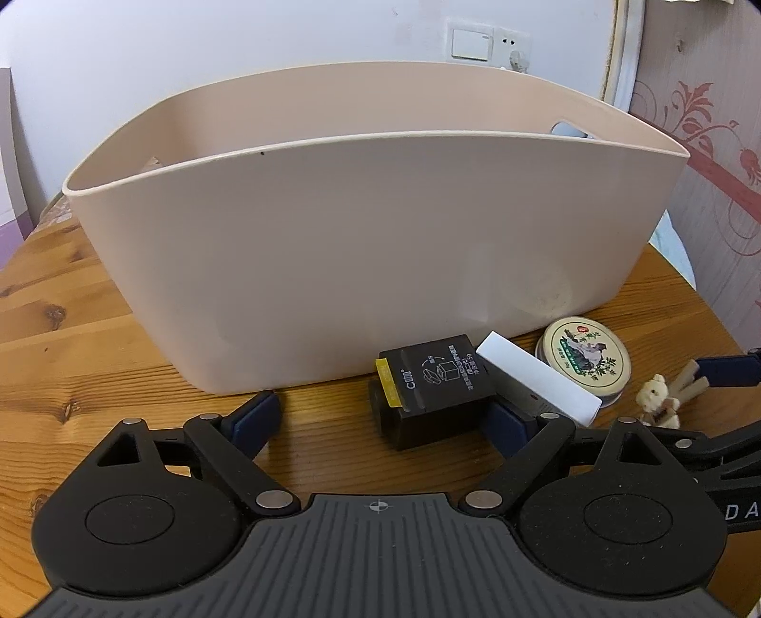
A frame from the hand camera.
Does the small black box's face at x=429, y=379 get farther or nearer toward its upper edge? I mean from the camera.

farther

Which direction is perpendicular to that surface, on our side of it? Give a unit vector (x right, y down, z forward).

x=0.01, y=-0.69, z=-0.72

